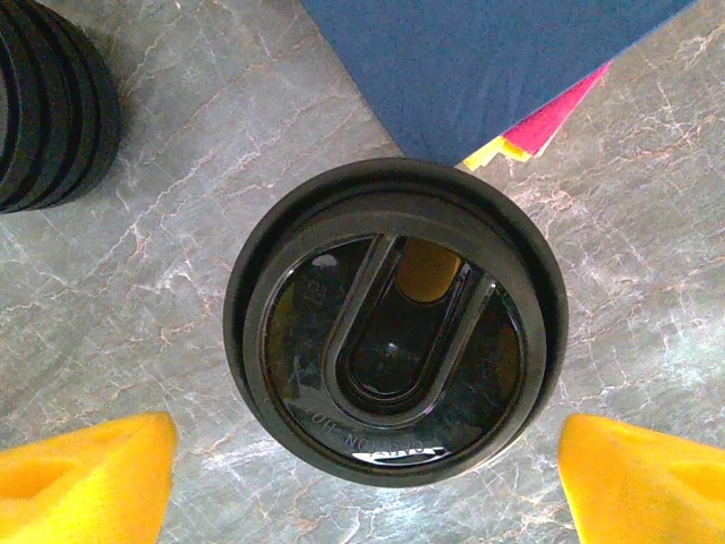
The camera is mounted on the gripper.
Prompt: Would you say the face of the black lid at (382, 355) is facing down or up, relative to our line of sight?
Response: Down.

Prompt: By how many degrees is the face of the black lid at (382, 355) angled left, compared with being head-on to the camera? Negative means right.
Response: 3

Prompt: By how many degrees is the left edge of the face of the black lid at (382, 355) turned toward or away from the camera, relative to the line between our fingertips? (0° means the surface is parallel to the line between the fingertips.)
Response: 5° away from the camera.

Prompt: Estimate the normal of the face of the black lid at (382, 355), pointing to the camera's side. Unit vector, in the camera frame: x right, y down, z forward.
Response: [-0.09, 0.33, -0.94]

